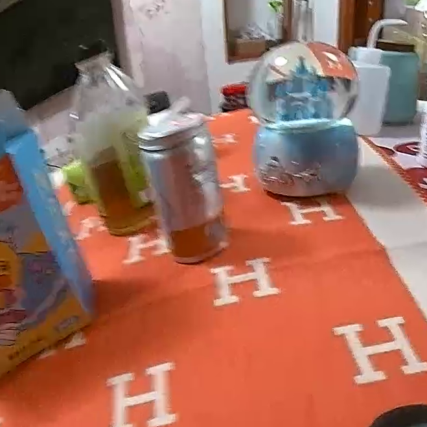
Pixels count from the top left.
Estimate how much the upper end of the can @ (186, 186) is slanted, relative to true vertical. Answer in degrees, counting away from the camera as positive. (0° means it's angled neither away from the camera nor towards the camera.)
4
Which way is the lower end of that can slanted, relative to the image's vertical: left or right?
Right
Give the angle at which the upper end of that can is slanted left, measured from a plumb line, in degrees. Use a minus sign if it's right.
0
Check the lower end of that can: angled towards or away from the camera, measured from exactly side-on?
Away from the camera
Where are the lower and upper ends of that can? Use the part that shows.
(203, 260) and (172, 114)
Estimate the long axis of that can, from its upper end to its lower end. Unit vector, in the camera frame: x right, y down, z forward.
[0.21, 0.89, 0.40]
